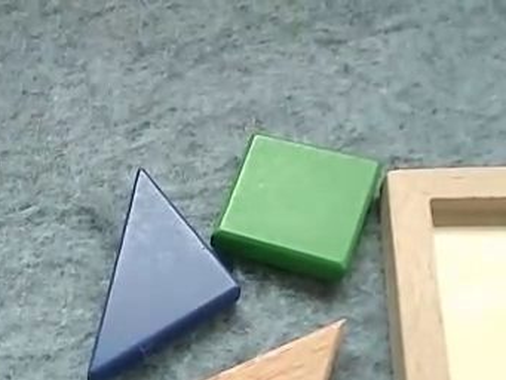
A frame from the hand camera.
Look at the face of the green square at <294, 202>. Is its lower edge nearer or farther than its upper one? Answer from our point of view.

nearer

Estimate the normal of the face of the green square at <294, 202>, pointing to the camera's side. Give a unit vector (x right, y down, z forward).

(0.09, -0.56, -0.82)

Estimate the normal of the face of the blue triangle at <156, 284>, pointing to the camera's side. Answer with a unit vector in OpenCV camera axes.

(0.09, -0.56, -0.82)

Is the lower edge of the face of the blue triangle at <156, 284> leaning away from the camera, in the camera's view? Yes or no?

no

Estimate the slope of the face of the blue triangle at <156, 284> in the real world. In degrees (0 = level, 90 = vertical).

1°

